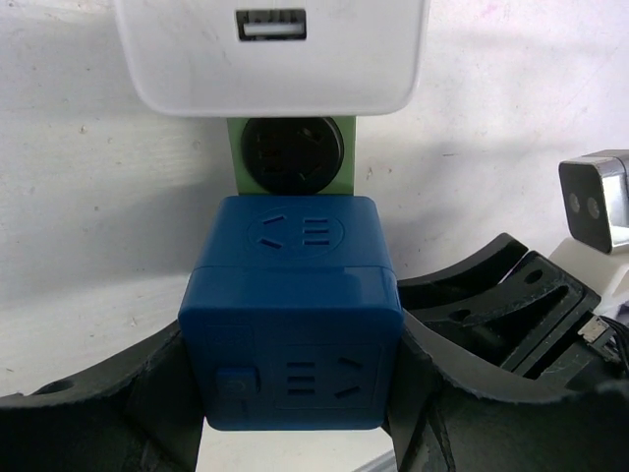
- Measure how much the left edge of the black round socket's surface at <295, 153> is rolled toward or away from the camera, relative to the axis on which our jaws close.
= Toward by 3 degrees
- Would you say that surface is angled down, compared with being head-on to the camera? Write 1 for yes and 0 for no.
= 1
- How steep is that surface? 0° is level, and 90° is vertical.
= 27 degrees
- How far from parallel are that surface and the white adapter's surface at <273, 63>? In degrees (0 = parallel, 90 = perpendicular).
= 4 degrees
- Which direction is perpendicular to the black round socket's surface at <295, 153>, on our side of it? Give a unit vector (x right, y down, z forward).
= [0.05, 0.55, -0.83]
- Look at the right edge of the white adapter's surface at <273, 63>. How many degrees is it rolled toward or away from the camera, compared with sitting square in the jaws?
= Away by 4 degrees
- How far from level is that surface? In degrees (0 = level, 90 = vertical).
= 26 degrees
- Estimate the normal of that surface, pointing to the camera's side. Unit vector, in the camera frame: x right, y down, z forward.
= [0.06, 0.49, -0.87]
